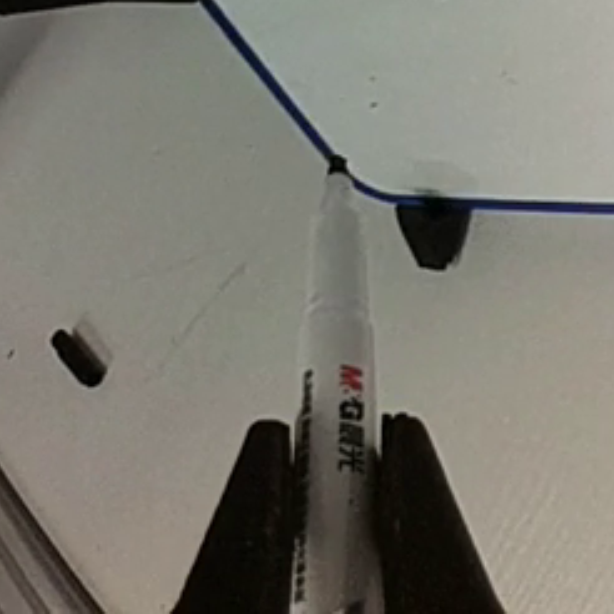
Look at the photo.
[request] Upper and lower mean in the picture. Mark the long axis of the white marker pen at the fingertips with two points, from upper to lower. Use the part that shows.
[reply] (x=341, y=160) and (x=333, y=613)
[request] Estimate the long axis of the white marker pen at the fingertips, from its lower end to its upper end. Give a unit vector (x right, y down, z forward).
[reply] x=0.04, y=-0.73, z=0.69
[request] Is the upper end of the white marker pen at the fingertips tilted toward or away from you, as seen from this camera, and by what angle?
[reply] away by 41°
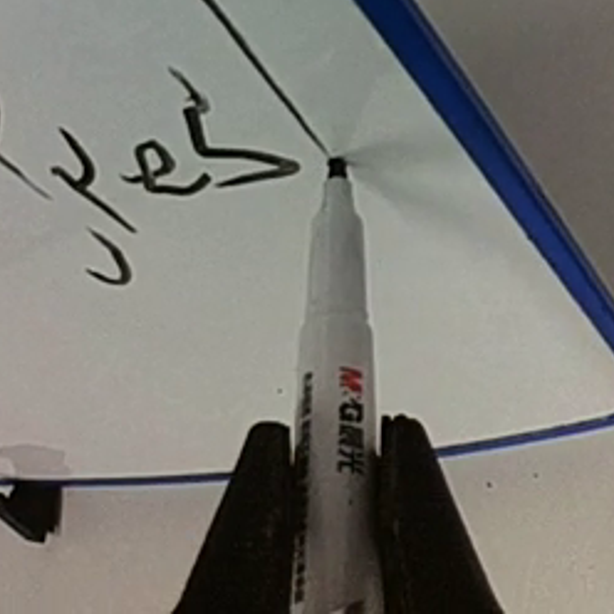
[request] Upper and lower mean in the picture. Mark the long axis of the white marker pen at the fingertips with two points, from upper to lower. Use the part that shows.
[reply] (x=336, y=159) and (x=338, y=613)
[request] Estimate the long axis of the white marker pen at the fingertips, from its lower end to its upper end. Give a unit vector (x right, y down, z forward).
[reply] x=0.03, y=-0.64, z=0.76
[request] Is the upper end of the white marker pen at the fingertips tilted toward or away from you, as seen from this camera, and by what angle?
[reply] away by 49°
